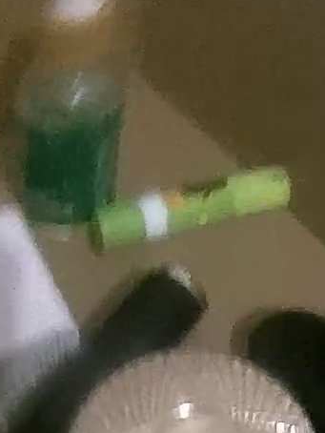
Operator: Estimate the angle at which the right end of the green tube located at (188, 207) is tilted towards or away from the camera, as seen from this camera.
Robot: away by 20 degrees
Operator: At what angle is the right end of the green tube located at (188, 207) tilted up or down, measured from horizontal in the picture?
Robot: up by 15 degrees
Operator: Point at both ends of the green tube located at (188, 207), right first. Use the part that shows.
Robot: (290, 184) and (88, 236)
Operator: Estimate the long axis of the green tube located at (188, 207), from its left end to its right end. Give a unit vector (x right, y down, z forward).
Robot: (0.93, -0.23, 0.29)
